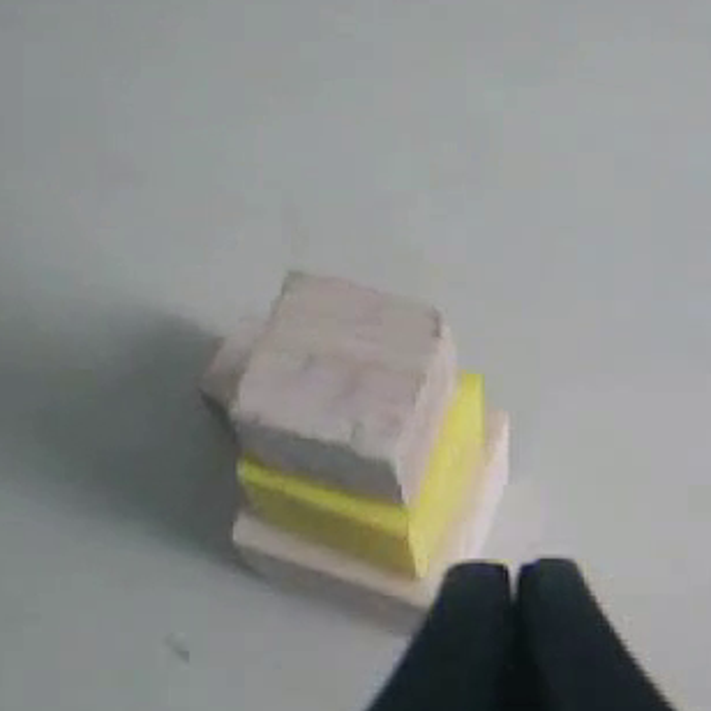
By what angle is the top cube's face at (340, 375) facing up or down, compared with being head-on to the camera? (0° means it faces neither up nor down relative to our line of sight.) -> 26° up
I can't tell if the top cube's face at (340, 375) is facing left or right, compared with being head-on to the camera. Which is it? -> Left
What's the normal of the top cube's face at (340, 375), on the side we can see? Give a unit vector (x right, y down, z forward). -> x=-0.17, y=-0.44, z=-0.88
